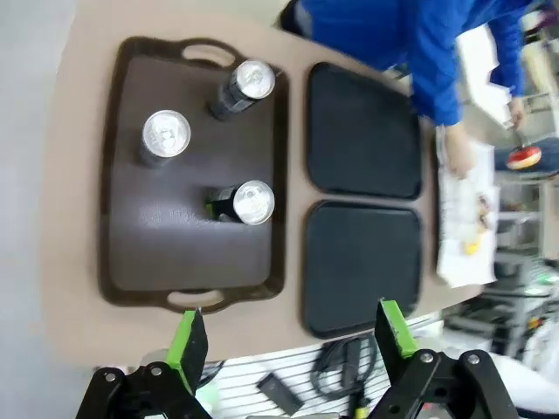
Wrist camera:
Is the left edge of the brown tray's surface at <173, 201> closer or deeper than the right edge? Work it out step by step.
Normal (right, down, forward): x=0.49, y=-0.01, z=-0.87
Result: Closer.
